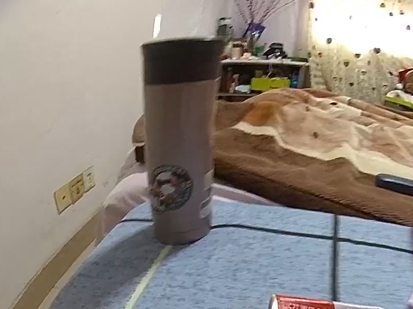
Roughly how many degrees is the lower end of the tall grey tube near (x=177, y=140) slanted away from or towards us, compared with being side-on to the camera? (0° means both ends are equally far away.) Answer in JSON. {"direction": "away", "degrees": 16}
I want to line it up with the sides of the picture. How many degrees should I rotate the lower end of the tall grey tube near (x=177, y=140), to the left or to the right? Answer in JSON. {"turn": "right", "degrees": 1}
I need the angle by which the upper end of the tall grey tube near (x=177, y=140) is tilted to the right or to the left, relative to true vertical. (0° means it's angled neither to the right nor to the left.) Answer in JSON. {"direction": "right", "degrees": 2}
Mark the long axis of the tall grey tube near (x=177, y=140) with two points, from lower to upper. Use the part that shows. (x=181, y=243) and (x=185, y=38)
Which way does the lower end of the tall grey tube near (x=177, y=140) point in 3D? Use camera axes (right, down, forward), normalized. (0.00, 0.96, 0.30)
